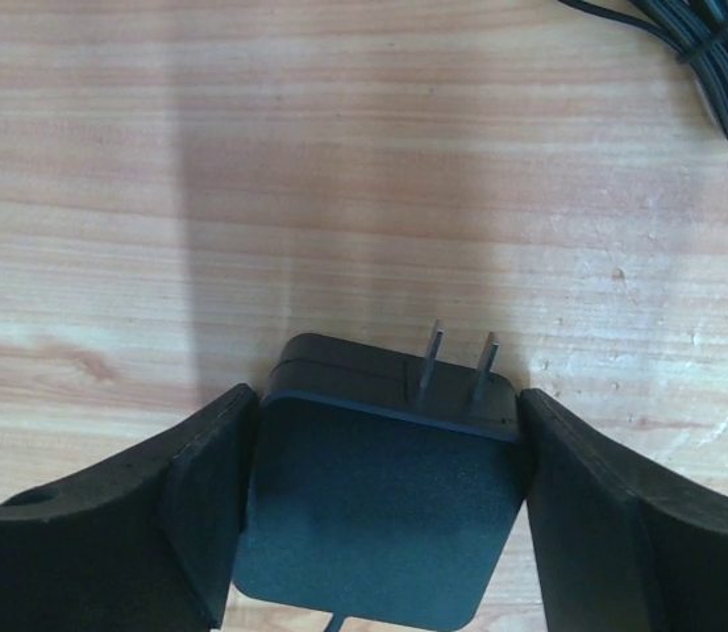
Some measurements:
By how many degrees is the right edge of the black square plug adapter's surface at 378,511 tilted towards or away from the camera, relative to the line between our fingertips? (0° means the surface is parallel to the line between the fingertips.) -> 0°
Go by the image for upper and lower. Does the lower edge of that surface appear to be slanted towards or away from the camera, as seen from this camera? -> away
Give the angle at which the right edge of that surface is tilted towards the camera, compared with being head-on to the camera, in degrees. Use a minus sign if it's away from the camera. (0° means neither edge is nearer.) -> 3
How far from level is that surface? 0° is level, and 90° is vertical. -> 3°
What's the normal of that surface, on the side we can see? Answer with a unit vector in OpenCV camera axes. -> [-0.07, 0.36, -0.93]
